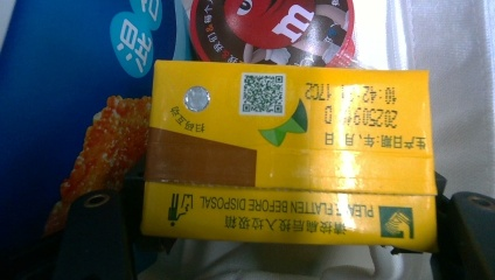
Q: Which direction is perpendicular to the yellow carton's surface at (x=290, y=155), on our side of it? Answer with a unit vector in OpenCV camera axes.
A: [0.00, -0.10, -0.99]
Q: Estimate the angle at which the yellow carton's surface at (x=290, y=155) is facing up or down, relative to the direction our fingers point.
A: 24° up
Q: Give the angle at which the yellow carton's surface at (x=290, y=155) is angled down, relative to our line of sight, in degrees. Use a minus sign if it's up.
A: -2
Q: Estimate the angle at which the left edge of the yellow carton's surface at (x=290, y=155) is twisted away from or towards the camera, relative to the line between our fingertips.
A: 0°
